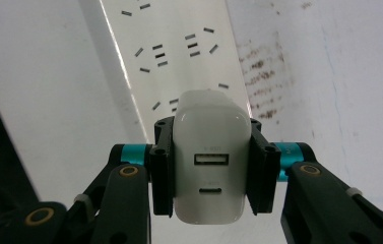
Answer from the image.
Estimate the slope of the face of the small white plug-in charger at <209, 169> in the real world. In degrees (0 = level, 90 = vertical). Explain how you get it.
Normal (right, down, forward): [0.03, 0.27, -0.96]
Up: [0.03, 0.21, -0.98]
Result: 3°
